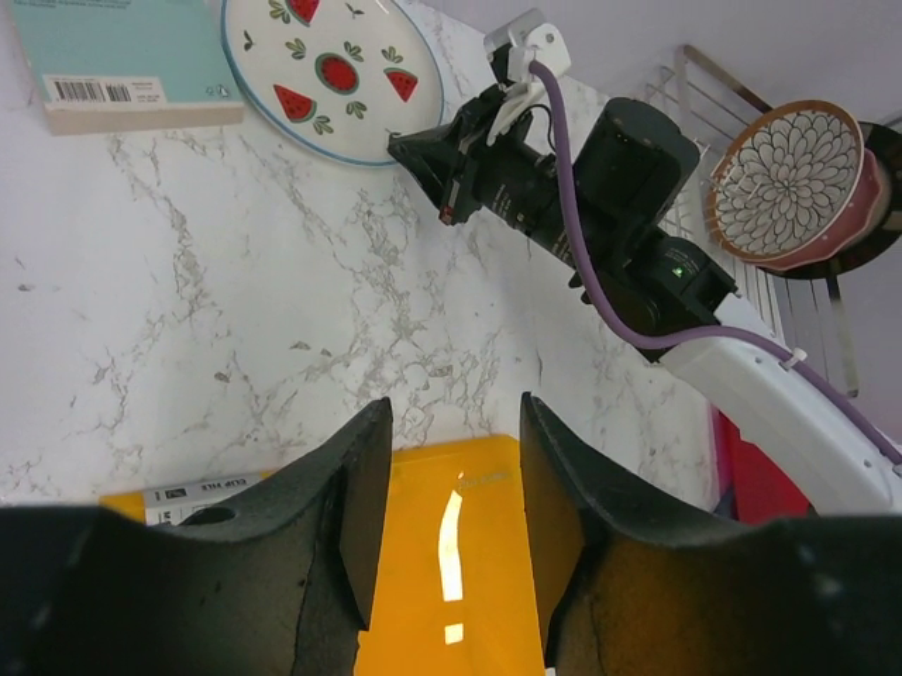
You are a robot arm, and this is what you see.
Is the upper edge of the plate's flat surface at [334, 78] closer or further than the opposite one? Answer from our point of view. further
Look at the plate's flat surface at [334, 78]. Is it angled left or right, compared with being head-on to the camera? right
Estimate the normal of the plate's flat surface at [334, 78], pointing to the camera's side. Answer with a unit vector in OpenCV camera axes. (0.55, -0.23, -0.80)
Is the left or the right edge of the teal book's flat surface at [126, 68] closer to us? left
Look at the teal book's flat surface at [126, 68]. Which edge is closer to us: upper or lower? lower
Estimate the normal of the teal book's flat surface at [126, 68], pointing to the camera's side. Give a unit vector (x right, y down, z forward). (0.55, -0.25, -0.80)
